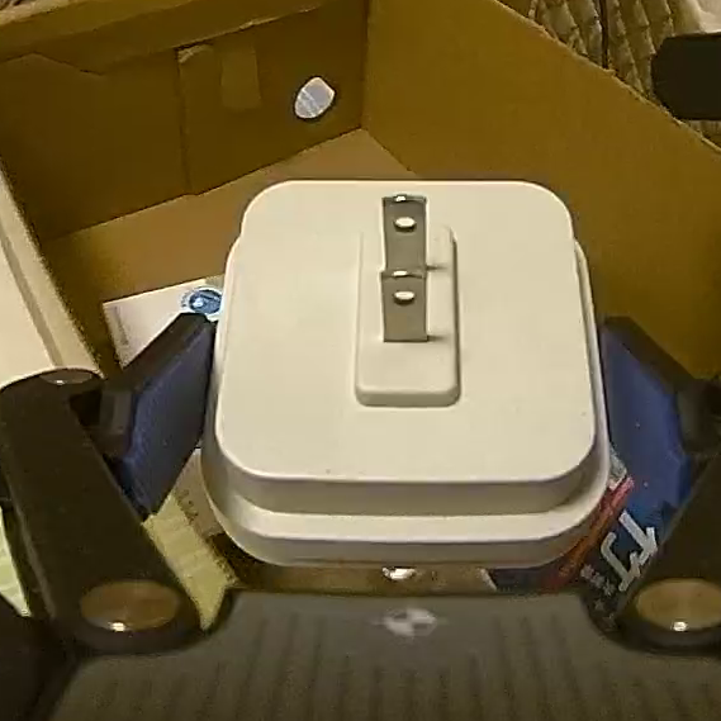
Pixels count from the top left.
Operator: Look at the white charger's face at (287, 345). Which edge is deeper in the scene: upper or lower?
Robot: The upper edge.
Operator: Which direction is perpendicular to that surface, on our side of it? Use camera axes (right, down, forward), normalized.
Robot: x=-0.06, y=-0.50, z=-0.86
